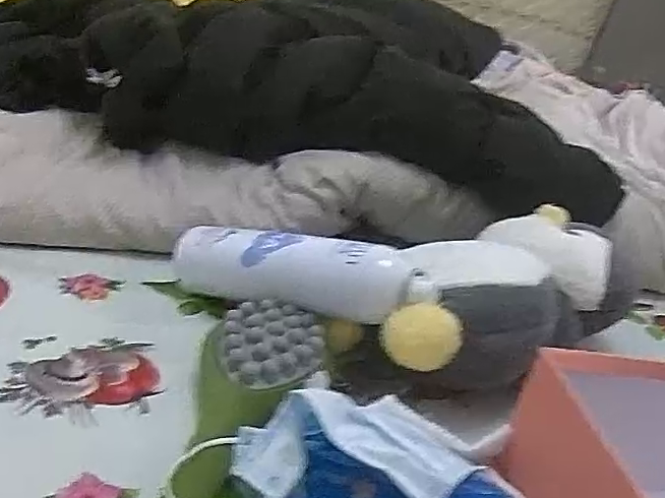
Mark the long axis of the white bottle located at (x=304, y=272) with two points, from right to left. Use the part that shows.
(x=435, y=295) and (x=173, y=254)
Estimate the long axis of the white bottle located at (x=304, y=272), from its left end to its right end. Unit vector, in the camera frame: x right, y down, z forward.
[0.84, 0.14, -0.52]
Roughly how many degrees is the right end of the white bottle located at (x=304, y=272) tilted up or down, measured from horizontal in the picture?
Down by 9 degrees.
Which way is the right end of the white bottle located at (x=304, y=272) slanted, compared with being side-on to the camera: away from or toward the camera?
Toward.
